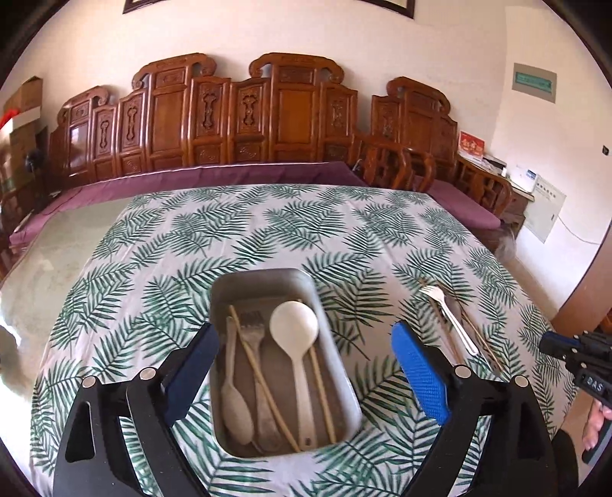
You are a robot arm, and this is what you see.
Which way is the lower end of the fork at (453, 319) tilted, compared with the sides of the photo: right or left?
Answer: Right
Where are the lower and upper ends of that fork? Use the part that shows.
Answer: (476, 357) and (428, 282)
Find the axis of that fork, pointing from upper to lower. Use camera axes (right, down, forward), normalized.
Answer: [0.41, 0.72, -0.56]
